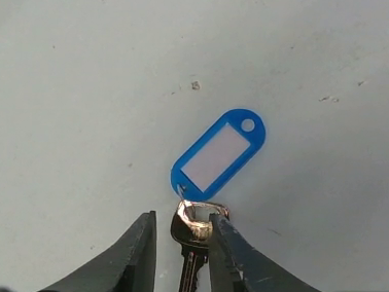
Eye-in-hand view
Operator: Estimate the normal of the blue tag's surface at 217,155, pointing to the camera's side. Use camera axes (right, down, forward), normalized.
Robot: x=-0.13, y=-0.21, z=-0.97
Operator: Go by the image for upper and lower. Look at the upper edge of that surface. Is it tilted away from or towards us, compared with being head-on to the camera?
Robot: away
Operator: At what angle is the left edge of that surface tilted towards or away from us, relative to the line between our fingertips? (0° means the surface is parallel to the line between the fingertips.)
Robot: away by 8 degrees
